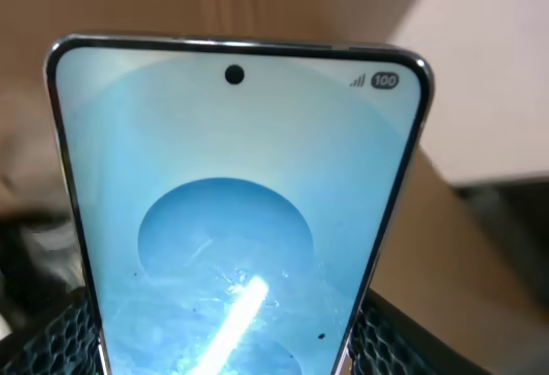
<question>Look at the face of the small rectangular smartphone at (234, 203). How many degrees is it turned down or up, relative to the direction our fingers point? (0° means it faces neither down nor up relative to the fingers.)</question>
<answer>2° down</answer>
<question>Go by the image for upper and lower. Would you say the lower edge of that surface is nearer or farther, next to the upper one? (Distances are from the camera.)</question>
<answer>farther</answer>
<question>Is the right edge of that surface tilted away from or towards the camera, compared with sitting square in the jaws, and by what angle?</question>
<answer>3° towards</answer>
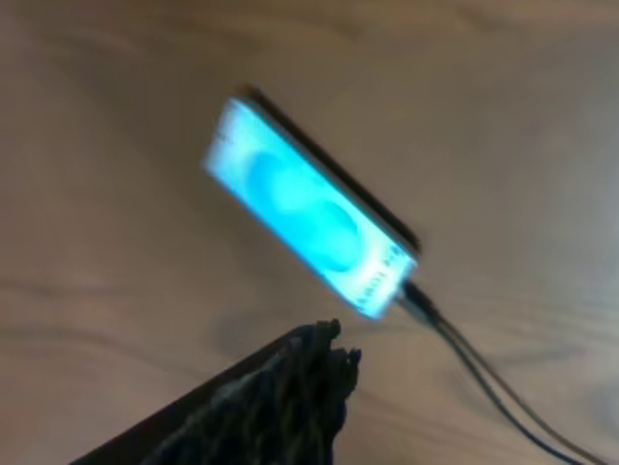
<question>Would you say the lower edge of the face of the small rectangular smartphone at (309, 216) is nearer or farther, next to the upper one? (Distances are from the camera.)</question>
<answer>farther</answer>
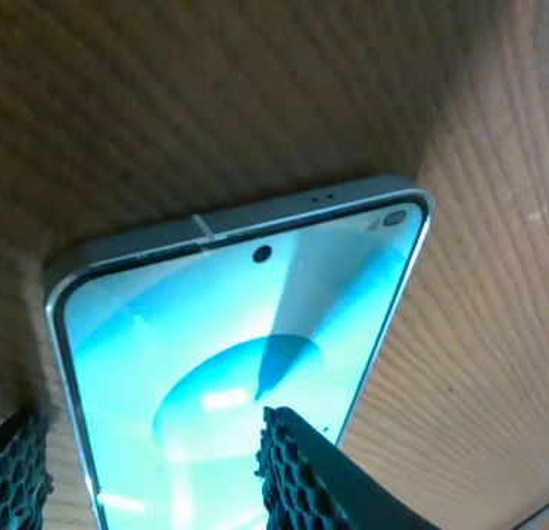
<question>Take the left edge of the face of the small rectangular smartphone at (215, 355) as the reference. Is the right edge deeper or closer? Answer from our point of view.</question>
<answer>deeper</answer>
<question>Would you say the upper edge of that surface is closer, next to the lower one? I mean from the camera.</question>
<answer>yes</answer>
